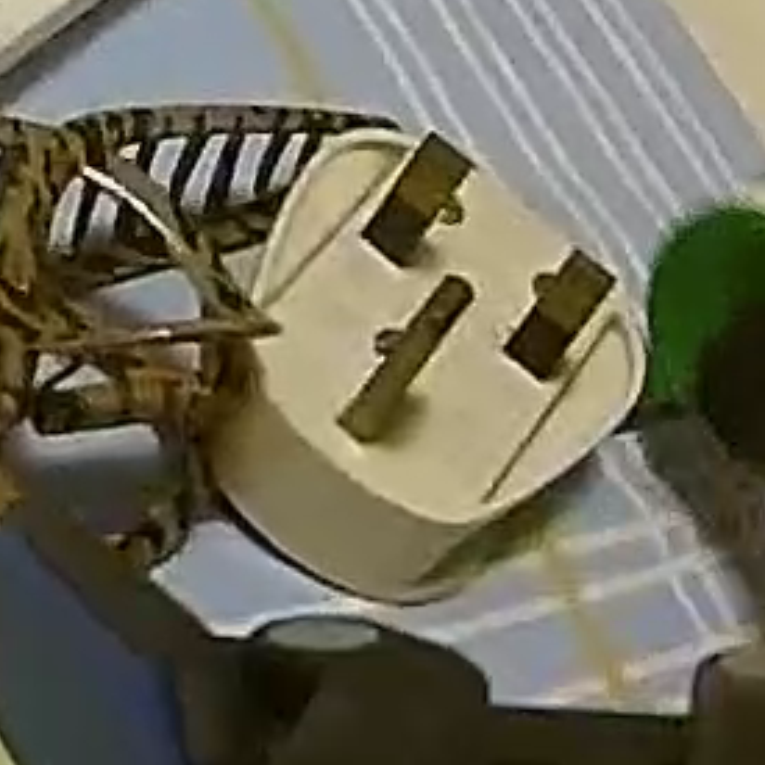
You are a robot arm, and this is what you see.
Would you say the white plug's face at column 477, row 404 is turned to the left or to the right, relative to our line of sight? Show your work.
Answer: Normal (right, down, forward): [0.39, -0.49, -0.78]
Result: to the right
